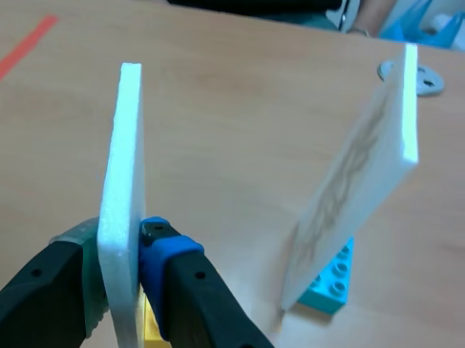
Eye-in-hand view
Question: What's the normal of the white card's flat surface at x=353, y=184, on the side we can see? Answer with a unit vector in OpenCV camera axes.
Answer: [-0.95, -0.32, 0.04]

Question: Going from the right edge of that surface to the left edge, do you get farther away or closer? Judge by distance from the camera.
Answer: farther away

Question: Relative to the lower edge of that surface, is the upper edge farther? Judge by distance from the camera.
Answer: yes

